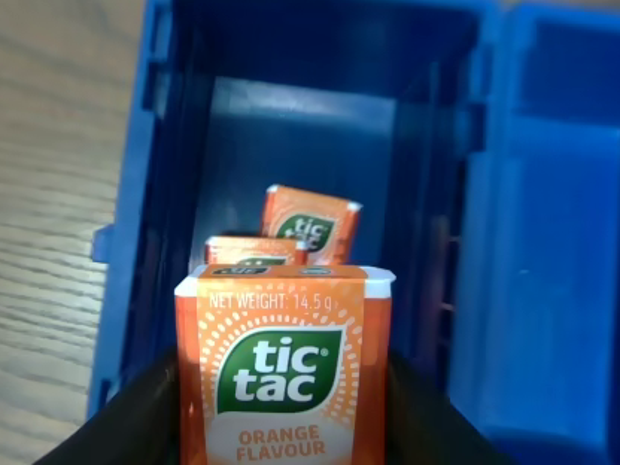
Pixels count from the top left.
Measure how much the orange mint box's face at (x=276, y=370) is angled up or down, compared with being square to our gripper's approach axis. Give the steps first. Normal (right, down, forward): x=0.06, y=0.18, z=-0.98
Fingers: x=0.00, y=-0.51, z=0.86
Result: up by 20°
